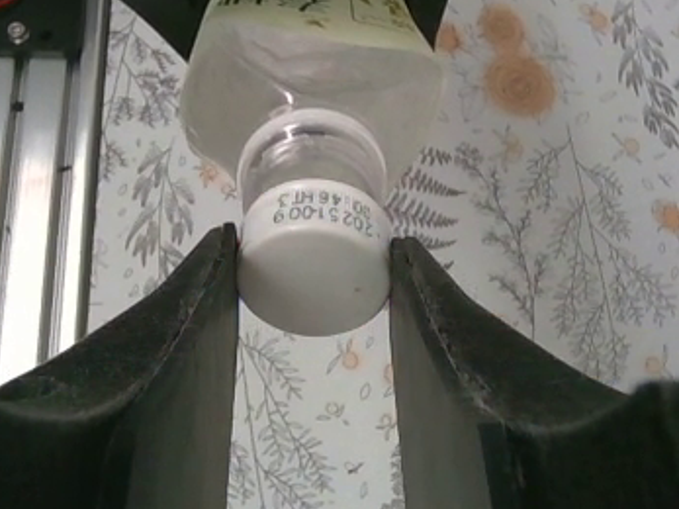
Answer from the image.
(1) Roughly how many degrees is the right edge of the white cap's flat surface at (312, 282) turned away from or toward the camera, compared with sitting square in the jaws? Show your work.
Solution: Normal (right, down, forward): x=-0.01, y=0.63, z=-0.77
Line between the fingertips: x=1.00, y=0.00, z=0.01
Result: 1 degree toward
